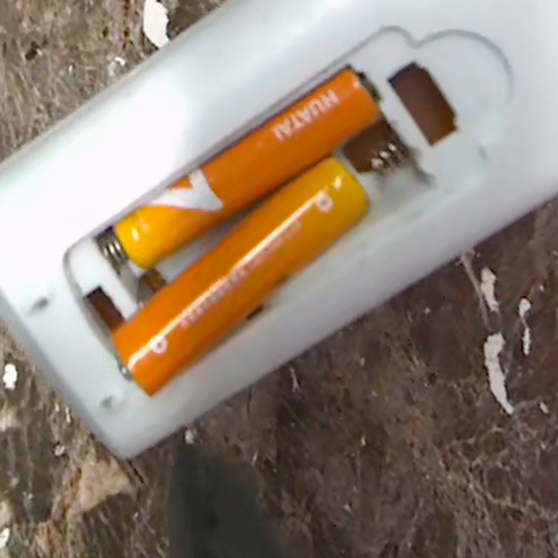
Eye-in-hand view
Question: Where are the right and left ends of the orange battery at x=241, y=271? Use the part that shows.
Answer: x=353, y=170 and x=129, y=373

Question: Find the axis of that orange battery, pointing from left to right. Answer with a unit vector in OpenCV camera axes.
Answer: (0.76, -0.65, -0.02)

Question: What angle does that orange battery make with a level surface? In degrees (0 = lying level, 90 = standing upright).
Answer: 17°

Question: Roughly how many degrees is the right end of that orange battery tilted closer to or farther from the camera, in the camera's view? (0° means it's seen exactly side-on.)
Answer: 3° closer to the camera

